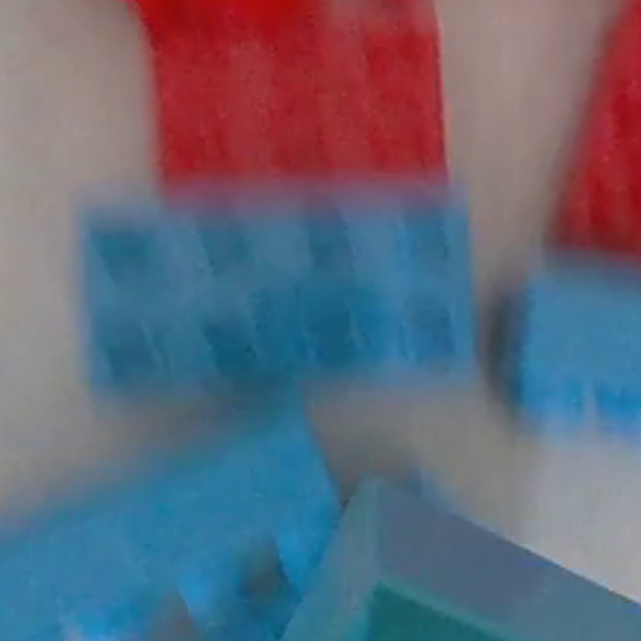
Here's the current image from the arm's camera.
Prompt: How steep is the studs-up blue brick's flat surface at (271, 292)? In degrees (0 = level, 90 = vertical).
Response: 1°

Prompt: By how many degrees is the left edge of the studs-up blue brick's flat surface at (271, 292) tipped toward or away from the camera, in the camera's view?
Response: 2° away

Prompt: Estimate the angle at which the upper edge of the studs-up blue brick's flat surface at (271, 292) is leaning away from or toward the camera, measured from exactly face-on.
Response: 2° away

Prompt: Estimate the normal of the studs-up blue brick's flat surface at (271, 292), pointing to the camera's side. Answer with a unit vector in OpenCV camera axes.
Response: x=0.01, y=0.00, z=-1.00

